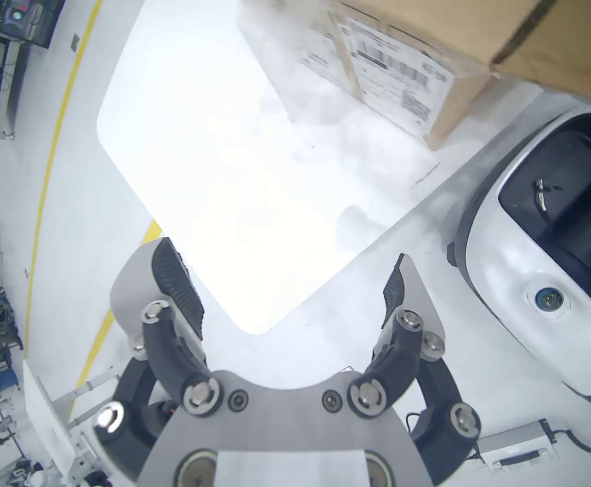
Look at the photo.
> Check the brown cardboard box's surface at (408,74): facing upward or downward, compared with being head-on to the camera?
down
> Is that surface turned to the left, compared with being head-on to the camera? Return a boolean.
true
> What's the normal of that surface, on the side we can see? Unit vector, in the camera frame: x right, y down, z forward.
(-0.56, 0.75, 0.36)
